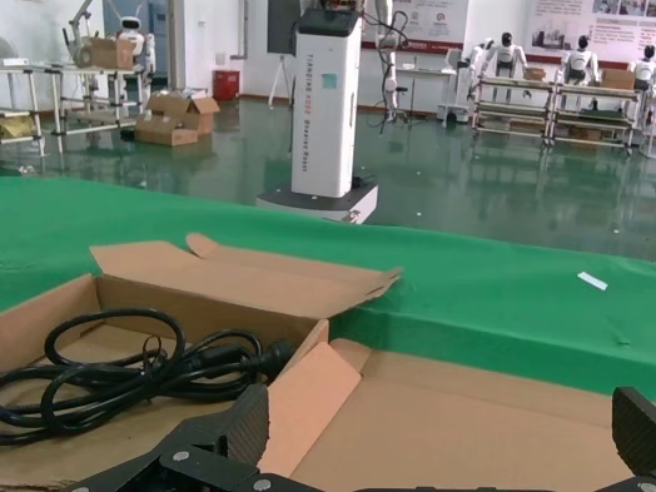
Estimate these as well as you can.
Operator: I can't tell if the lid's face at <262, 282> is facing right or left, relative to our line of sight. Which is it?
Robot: right
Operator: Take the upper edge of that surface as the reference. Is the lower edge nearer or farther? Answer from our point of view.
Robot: nearer
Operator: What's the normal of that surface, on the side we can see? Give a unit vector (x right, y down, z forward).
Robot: [0.11, -0.98, -0.15]
